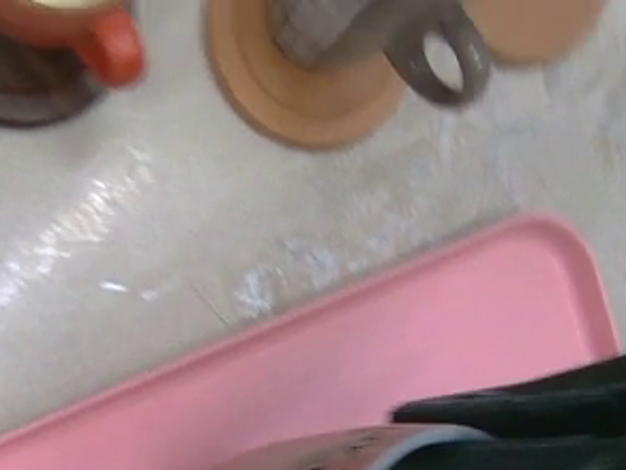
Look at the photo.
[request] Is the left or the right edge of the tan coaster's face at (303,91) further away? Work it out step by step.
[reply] Normal (right, down, forward): (0.43, -0.18, -0.89)
Result: Right.
